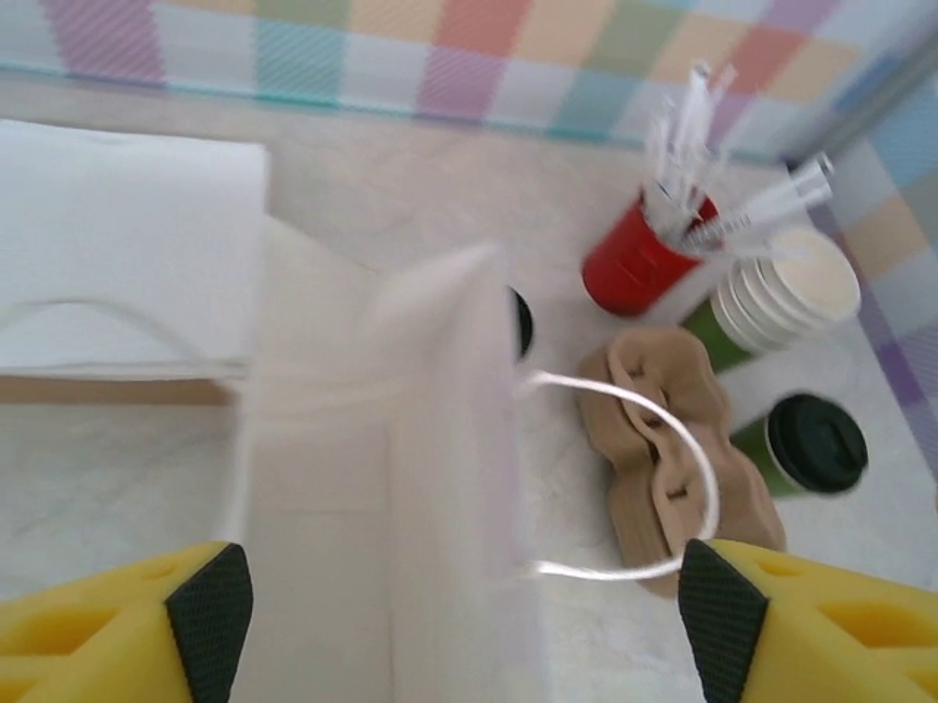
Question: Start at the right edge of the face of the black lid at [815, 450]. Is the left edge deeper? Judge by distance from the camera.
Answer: no

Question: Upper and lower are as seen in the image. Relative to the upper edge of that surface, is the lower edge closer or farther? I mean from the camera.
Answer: closer

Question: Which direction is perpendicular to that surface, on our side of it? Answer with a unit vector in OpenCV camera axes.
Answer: [0.32, -0.45, -0.83]

